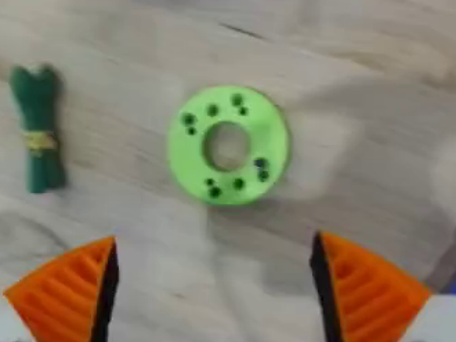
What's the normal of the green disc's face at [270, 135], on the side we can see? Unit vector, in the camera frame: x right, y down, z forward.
(-0.15, 0.06, -0.99)
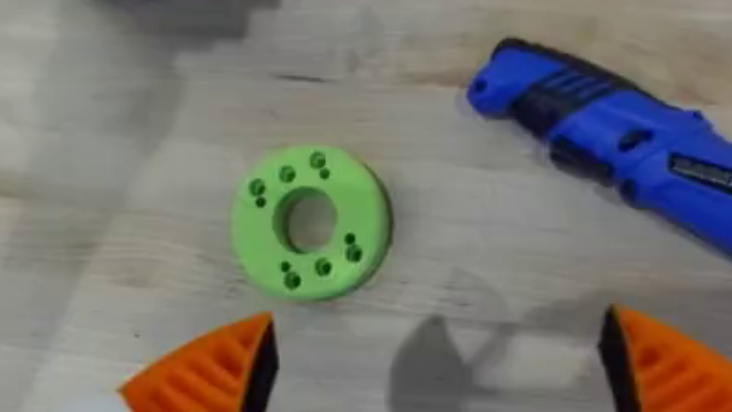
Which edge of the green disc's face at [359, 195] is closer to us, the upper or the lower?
the lower edge
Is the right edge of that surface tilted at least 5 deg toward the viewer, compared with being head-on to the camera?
yes
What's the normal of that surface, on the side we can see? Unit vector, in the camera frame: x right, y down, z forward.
(-0.24, -0.19, -0.95)
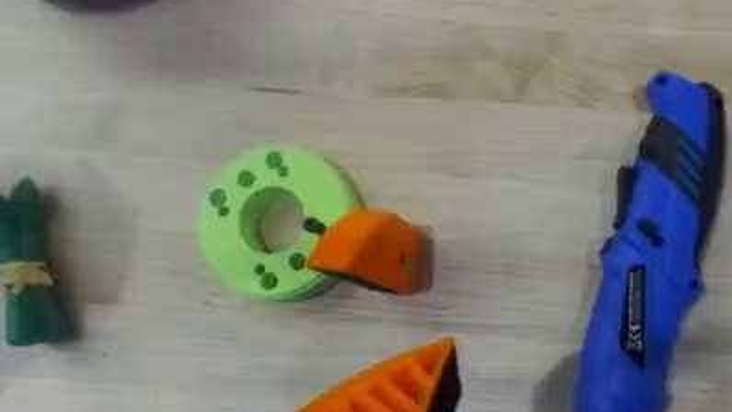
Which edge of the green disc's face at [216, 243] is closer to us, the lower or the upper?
the lower edge
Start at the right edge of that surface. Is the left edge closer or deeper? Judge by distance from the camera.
deeper
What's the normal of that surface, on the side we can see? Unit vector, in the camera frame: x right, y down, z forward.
(-0.36, -0.24, -0.90)
